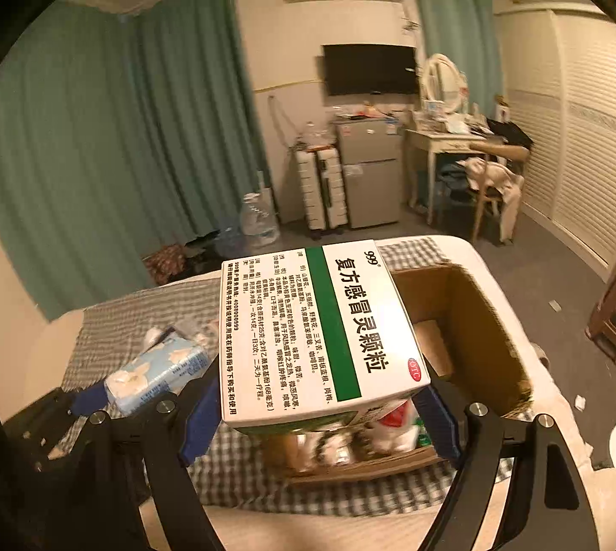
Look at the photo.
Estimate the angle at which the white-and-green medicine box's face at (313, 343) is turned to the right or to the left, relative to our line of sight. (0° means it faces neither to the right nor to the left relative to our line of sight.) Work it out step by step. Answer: Normal (right, down, forward): x=-0.04, y=-0.63, z=-0.77
Result: left by 2°
